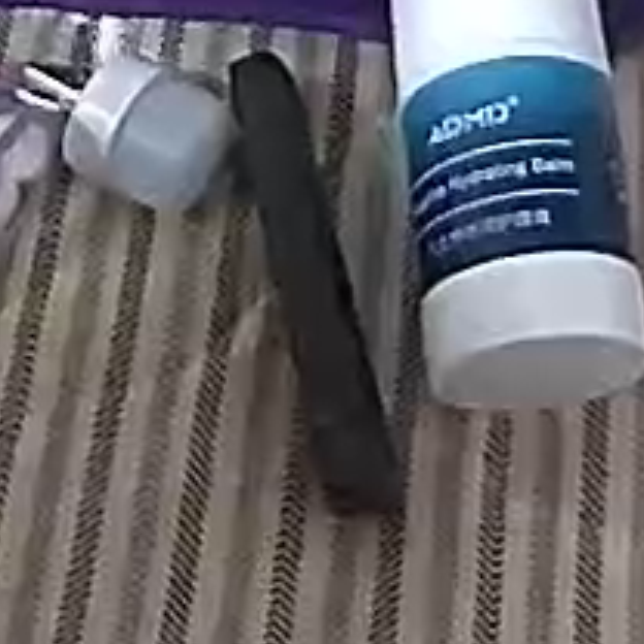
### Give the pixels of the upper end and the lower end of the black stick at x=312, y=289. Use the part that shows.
x=252, y=51 and x=372, y=526

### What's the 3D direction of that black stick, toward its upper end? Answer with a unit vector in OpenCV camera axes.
[-0.23, -0.92, 0.31]

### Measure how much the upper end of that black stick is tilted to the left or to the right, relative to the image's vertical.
left by 14°

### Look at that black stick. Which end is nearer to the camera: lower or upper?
lower

